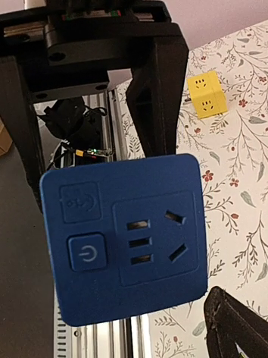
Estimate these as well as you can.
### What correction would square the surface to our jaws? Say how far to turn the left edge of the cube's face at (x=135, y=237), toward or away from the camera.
turn it away from the camera by 5°

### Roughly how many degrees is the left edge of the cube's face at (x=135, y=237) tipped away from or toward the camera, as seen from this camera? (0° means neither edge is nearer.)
toward by 15°

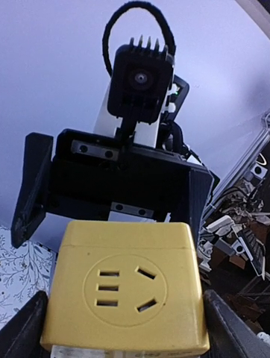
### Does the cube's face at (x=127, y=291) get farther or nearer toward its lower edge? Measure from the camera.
nearer

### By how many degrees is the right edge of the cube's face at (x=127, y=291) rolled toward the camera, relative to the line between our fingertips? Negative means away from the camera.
-1

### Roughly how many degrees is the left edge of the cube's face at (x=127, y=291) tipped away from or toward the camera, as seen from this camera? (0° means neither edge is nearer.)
toward by 2°

